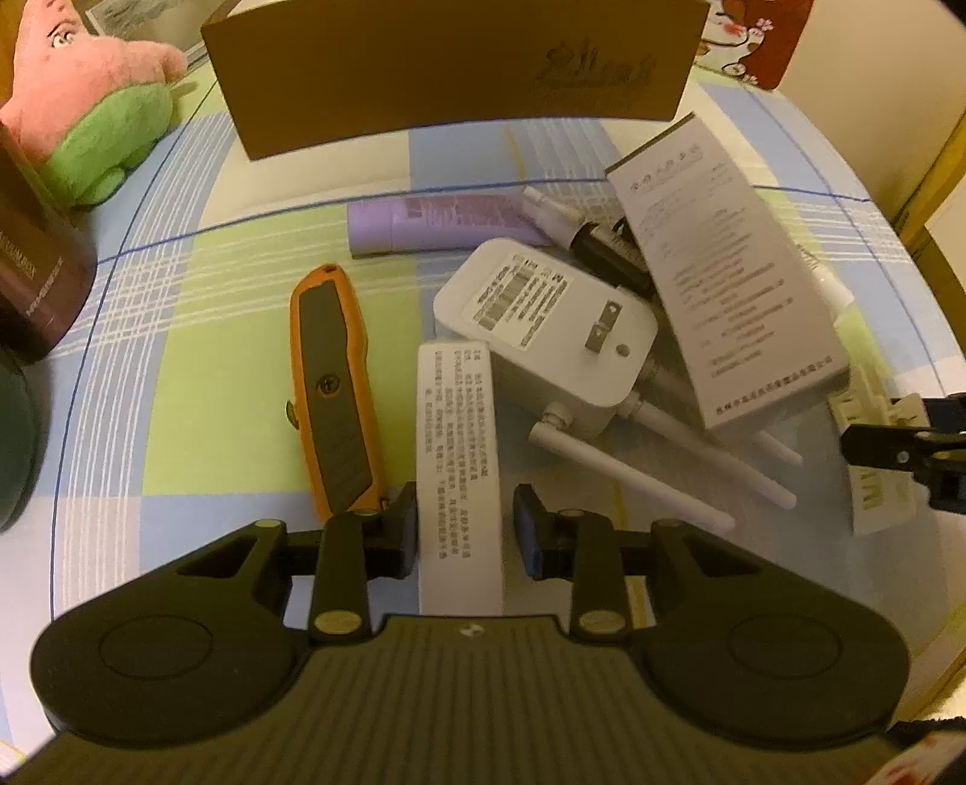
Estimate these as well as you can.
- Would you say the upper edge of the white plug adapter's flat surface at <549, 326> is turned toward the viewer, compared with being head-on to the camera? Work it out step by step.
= Normal (right, down, forward): (0.03, -0.43, -0.90)
Result: nope
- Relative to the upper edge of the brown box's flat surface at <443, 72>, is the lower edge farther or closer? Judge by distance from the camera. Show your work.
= Normal (right, down, forward): (0.19, 0.91, -0.36)
Result: farther
